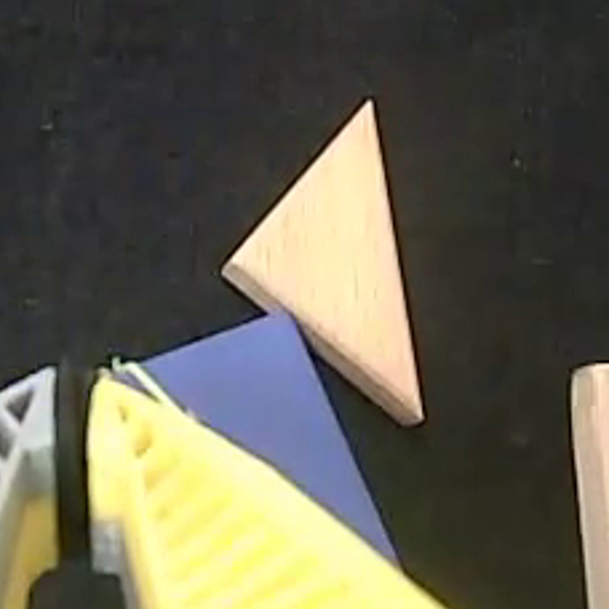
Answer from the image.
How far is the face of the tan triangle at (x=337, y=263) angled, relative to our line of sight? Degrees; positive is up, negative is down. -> 18
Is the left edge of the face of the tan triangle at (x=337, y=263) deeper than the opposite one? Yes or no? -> No.
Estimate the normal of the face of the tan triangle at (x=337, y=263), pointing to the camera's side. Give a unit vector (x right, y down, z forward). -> [0.26, -0.26, -0.93]
